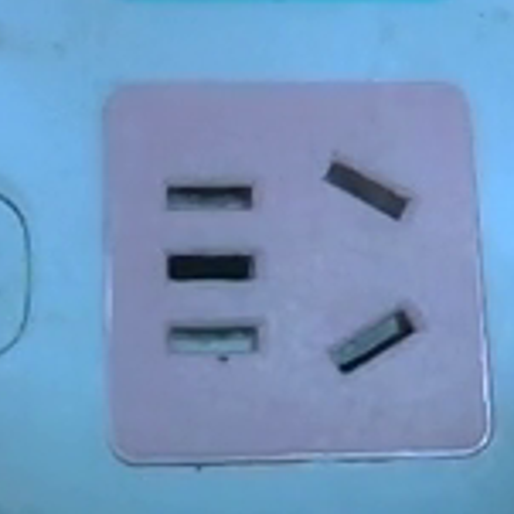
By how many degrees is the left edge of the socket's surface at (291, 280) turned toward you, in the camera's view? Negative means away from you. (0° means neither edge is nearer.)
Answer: 8
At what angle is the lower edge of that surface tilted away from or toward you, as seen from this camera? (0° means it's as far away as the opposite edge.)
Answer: 8 degrees toward me
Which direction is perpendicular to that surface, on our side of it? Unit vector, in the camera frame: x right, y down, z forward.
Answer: [0.12, -0.16, -0.98]
